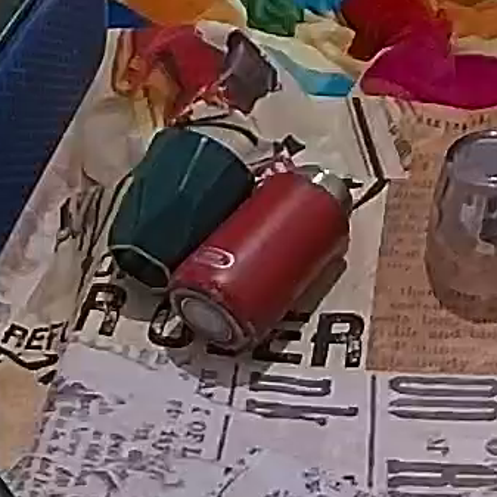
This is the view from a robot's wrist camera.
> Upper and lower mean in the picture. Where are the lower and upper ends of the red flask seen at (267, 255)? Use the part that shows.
(196, 335) and (338, 173)
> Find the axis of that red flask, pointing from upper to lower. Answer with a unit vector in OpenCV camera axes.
x=-0.55, y=0.64, z=-0.53
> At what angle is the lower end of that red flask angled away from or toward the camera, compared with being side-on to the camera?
33° toward.
